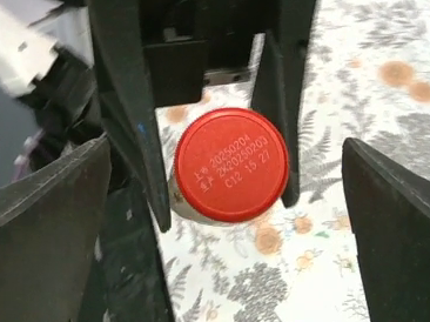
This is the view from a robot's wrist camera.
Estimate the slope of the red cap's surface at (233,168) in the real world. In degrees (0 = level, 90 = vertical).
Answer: 30 degrees
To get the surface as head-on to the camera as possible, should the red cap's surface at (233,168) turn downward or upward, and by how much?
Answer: turn it 3 degrees downward
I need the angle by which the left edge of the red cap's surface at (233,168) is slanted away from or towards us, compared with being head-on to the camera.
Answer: 2 degrees towards us
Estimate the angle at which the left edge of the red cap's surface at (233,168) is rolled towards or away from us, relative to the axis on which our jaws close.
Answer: 2 degrees towards us
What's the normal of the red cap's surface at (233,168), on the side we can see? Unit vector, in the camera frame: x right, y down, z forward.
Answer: [-0.01, -0.06, -1.00]
